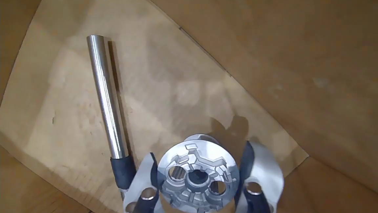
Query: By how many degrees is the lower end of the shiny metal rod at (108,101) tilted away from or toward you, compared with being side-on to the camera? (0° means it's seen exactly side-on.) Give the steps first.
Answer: Ends: lower (121,158); upper (95,34)
Axis, upper to lower (right, down, forward): (0.07, 0.99, 0.10)
Result: 2° away from me.
